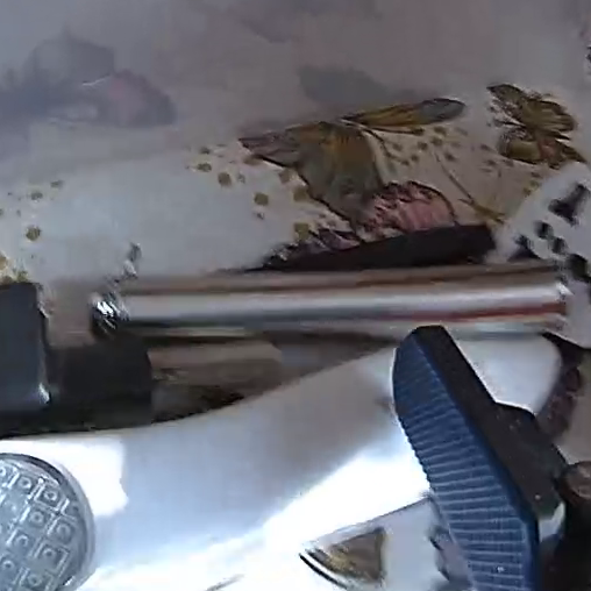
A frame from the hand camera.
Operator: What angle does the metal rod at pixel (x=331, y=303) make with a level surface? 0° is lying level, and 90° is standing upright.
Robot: 11°
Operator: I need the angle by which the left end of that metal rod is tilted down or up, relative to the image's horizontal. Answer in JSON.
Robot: {"direction": "down", "degrees": 1}
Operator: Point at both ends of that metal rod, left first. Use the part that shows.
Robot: (x=91, y=303) and (x=569, y=291)
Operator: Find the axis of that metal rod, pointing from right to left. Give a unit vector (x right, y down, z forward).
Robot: [-1.00, 0.01, 0.02]
